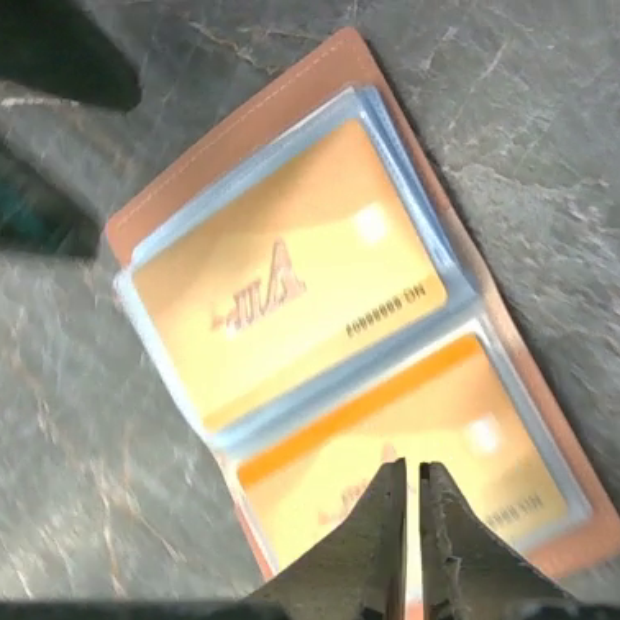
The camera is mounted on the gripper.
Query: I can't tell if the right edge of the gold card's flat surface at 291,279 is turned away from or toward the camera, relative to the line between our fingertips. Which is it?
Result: Toward
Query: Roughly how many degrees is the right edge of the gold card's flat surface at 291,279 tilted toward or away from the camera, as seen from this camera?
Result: 29° toward
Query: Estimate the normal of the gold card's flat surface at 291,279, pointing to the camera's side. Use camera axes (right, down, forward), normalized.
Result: (-0.46, 0.01, -0.89)
